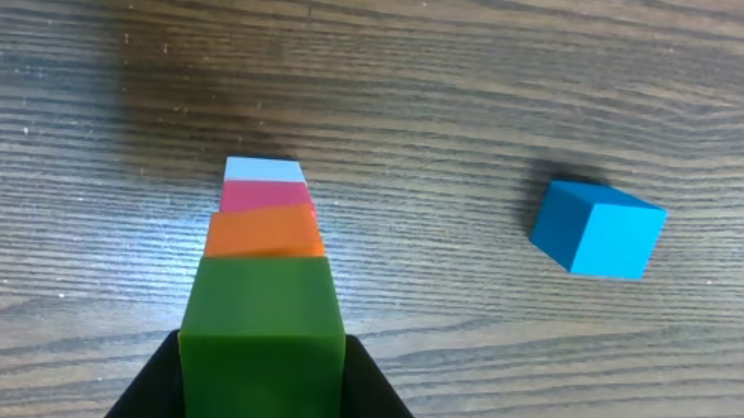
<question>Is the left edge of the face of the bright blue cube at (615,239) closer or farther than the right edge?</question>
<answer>Closer</answer>
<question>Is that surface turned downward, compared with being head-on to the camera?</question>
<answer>Yes</answer>
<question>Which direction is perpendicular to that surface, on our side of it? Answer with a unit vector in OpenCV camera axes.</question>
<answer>x=0.19, y=0.31, z=-0.93</answer>
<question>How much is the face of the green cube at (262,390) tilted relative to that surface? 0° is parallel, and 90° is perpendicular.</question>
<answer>5 degrees</answer>
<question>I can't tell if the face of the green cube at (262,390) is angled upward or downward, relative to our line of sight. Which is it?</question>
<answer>Down</answer>
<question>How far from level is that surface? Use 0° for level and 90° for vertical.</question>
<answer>6 degrees</answer>
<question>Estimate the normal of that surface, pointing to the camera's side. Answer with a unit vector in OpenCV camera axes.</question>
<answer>x=0.21, y=0.22, z=-0.95</answer>
